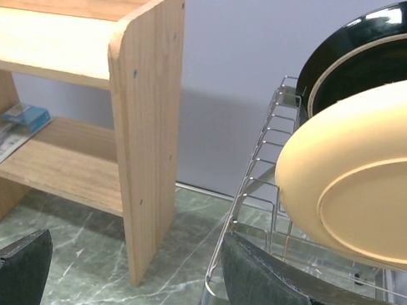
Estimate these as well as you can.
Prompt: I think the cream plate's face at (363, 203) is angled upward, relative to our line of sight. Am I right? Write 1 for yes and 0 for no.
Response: 0

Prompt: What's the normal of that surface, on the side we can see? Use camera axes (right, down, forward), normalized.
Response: (-0.27, 0.61, -0.74)

